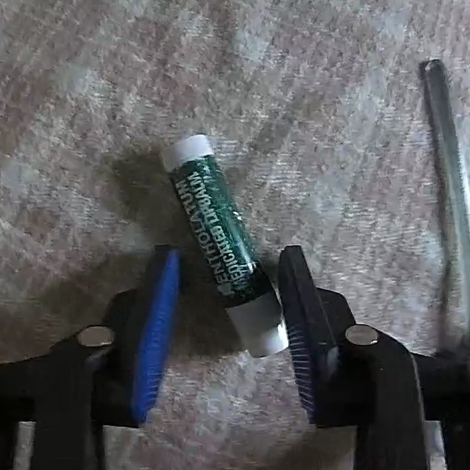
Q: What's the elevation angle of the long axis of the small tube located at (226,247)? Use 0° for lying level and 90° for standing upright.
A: 2 degrees.
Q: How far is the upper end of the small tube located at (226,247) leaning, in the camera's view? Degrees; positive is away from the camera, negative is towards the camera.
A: -4
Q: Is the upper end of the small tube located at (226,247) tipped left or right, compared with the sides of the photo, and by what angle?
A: Left by 24 degrees.
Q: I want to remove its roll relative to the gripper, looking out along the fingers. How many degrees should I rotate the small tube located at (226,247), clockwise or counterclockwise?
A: Turn it clockwise by 26 degrees.
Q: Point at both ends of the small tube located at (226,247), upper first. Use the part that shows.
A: (180,139) and (274,353)
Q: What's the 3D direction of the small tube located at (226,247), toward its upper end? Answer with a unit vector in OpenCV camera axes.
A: (-0.40, -0.92, -0.04)
